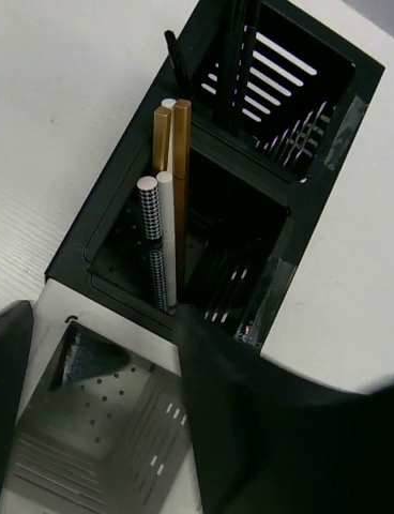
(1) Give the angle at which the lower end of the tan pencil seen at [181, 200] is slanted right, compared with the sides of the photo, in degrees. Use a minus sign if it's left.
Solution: 0
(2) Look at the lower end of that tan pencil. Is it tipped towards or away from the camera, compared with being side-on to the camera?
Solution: Away from the camera.
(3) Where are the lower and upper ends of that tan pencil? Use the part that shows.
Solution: [180, 296] and [181, 100]
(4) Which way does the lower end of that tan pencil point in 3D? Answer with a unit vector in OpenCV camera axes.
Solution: (-0.03, 0.65, 0.76)
